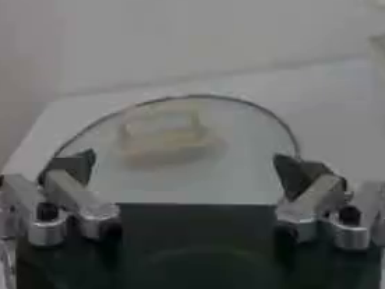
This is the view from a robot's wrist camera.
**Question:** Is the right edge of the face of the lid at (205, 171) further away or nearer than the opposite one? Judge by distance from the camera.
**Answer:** nearer

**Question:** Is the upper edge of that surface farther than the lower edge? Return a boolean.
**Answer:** true

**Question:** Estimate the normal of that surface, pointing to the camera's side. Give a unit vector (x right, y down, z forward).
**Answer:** x=-0.17, y=-0.81, z=-0.56

